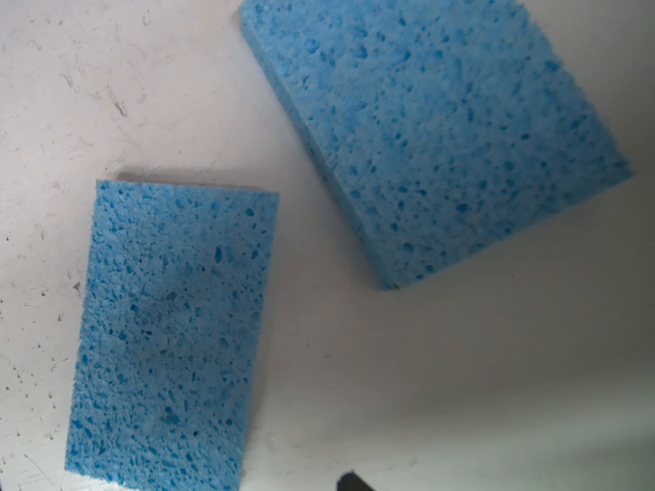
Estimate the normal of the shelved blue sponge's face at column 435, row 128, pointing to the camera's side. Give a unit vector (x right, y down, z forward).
[0.20, -0.13, -0.97]
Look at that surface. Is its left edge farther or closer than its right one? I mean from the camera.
closer
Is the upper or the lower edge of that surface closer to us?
the lower edge
